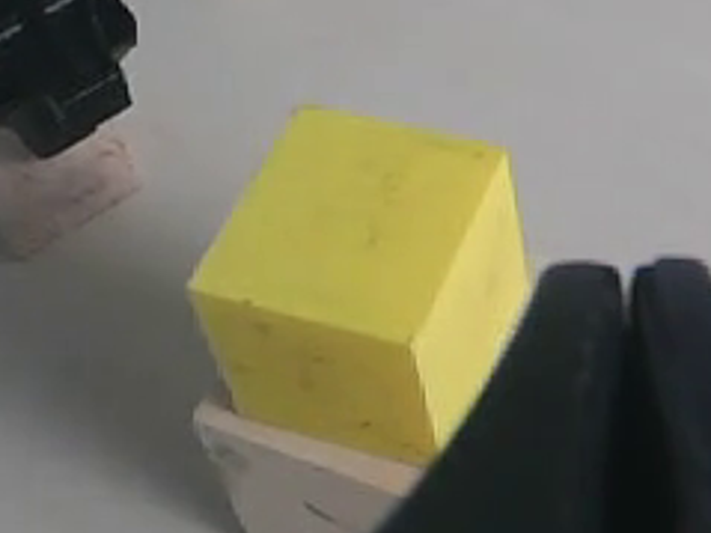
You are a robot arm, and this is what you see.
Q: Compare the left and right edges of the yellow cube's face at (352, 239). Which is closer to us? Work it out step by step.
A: Normal (right, down, forward): x=-0.21, y=-0.55, z=-0.81
Result: Right.
